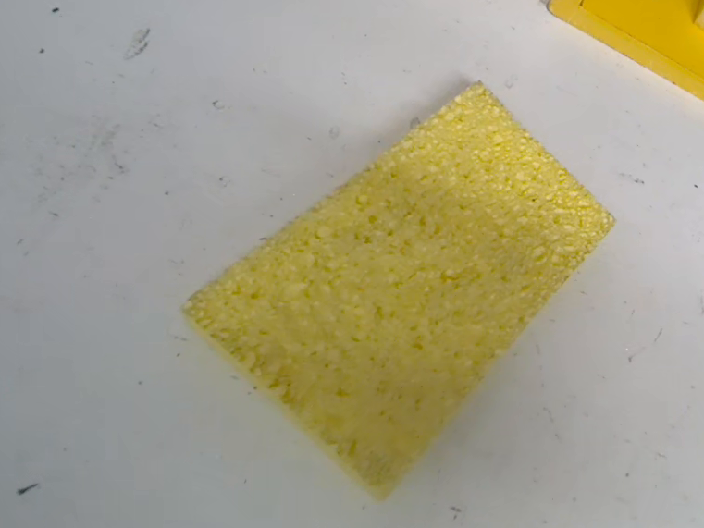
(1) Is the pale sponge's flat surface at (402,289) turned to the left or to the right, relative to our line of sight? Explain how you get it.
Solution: Normal (right, down, forward): [0.08, -0.33, -0.94]
Result: Right
